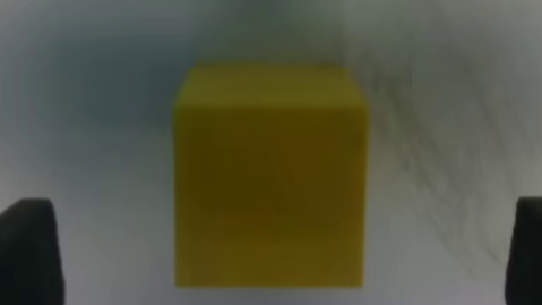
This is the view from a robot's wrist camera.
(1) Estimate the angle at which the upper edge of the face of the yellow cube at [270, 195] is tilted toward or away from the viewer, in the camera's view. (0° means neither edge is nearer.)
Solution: toward the viewer by 21 deg
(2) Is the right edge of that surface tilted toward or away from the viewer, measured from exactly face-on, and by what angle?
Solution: away from the viewer by 1 deg
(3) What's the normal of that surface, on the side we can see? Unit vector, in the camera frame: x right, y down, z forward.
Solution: (0.01, 0.29, -0.96)
